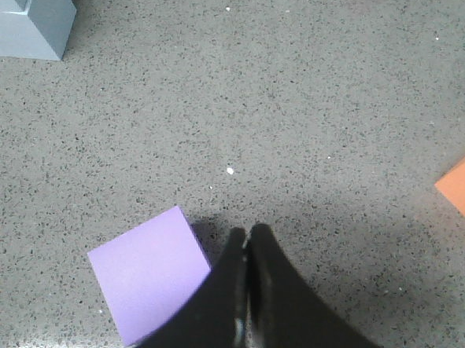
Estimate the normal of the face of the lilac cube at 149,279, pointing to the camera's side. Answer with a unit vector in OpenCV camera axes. x=-0.03, y=-0.31, z=-0.95
